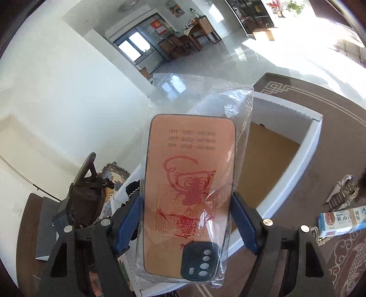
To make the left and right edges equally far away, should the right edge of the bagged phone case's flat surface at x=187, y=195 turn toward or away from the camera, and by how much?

Turn it 4 degrees away from the camera

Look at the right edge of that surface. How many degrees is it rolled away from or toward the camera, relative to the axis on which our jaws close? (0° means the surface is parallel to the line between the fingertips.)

4 degrees toward

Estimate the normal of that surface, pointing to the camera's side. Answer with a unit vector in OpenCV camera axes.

(-0.09, -0.21, -0.97)

